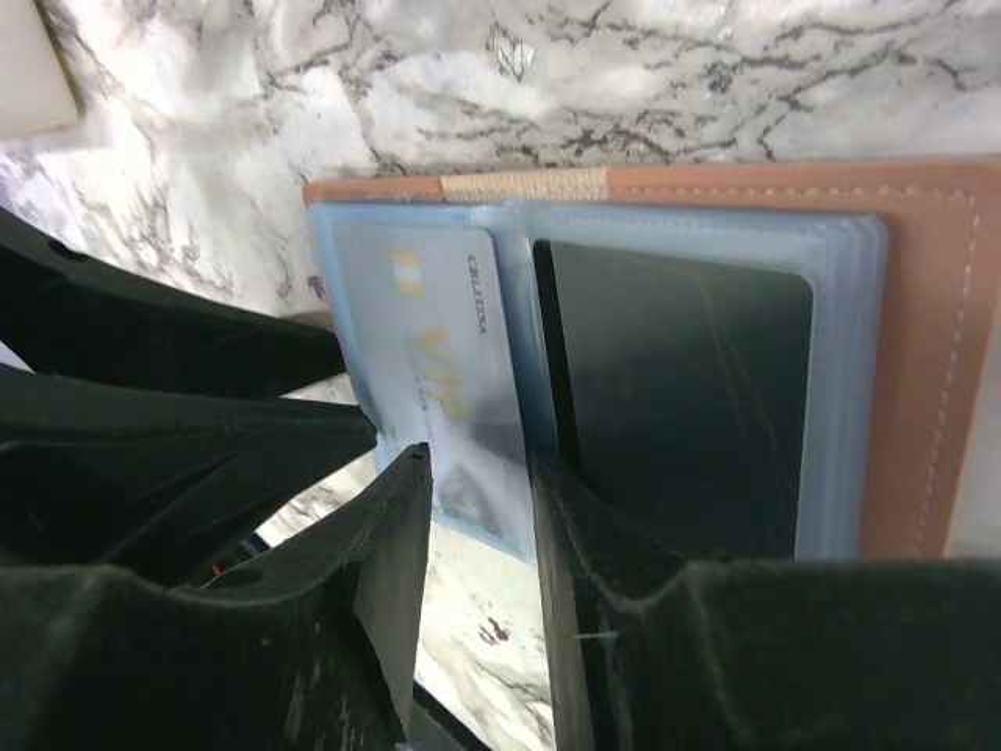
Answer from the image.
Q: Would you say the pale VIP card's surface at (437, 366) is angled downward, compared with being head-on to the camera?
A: yes
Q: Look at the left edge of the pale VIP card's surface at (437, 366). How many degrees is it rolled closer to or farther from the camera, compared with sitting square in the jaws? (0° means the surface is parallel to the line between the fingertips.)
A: 39 degrees farther from the camera
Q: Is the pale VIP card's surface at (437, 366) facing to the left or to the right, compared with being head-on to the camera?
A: to the left
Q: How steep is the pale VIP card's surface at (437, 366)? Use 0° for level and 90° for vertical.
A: 3 degrees
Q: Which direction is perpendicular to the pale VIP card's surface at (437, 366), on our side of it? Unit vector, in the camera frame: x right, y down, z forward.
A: (-0.64, 0.40, -0.65)
